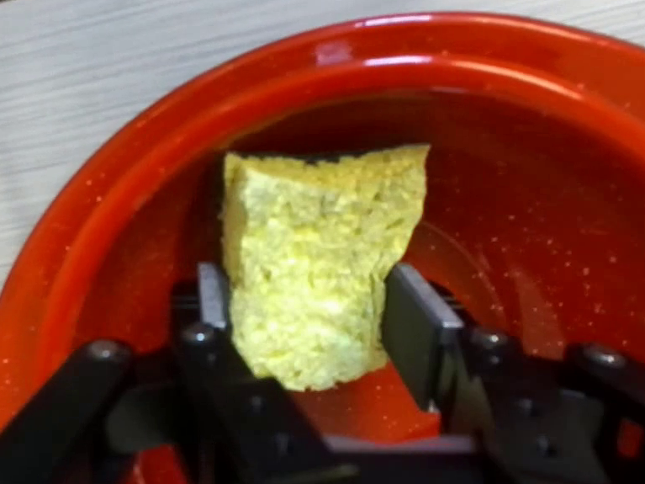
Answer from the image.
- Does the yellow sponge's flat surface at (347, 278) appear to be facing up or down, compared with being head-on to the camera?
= Down.
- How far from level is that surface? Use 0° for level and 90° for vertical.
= 15°.
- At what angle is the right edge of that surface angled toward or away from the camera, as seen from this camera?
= Away by 22°.
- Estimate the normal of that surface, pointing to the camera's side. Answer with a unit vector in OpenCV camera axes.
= [0.33, 0.29, -0.90]
